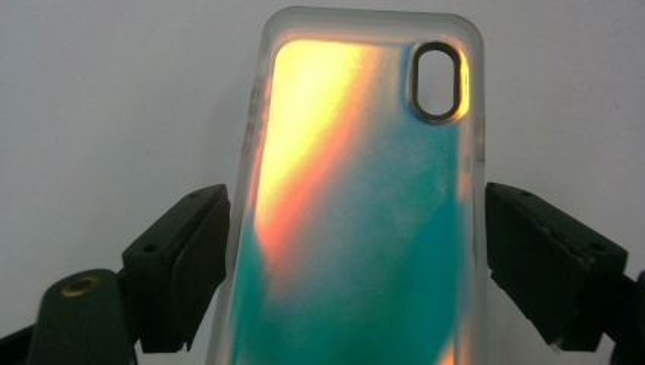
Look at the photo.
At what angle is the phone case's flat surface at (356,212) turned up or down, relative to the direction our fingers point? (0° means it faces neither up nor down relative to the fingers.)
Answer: Up by 32 deg
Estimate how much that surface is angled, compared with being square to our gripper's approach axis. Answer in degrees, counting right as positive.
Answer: -3
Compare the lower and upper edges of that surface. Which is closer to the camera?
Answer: Lower
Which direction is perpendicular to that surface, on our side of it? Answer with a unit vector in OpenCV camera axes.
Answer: (-0.04, -0.25, -0.97)
